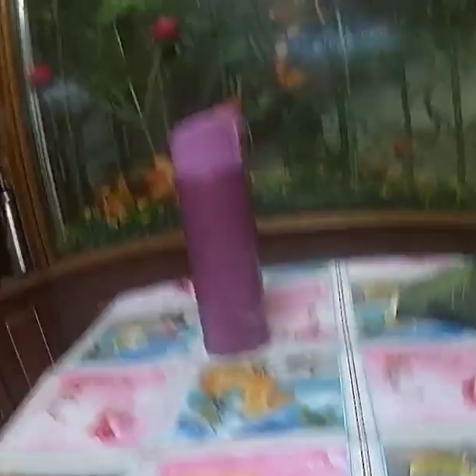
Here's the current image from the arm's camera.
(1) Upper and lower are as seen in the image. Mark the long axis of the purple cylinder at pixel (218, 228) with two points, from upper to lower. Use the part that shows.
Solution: (200, 105) and (239, 354)
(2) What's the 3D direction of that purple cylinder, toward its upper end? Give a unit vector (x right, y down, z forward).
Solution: x=-0.15, y=-0.97, z=-0.20
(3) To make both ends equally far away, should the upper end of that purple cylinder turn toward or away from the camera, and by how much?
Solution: turn it 11° away from the camera
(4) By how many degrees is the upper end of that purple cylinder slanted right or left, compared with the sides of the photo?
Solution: 9° left
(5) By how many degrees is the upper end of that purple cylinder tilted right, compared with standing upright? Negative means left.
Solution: 1
